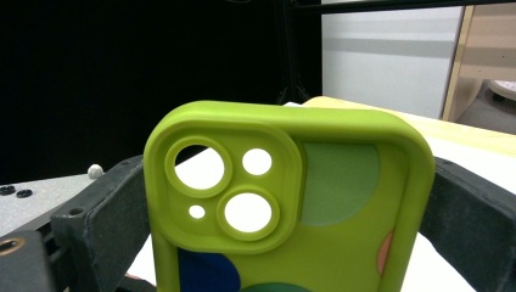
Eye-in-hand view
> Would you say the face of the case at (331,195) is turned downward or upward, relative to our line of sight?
Down.
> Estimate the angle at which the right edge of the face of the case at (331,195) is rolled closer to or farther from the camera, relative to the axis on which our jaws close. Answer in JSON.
{"direction": "closer", "degrees": 1}
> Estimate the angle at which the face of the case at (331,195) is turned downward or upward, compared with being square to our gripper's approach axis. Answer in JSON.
{"direction": "down", "degrees": 2}
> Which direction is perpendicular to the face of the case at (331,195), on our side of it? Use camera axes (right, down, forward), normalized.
[0.00, 0.33, -0.94]
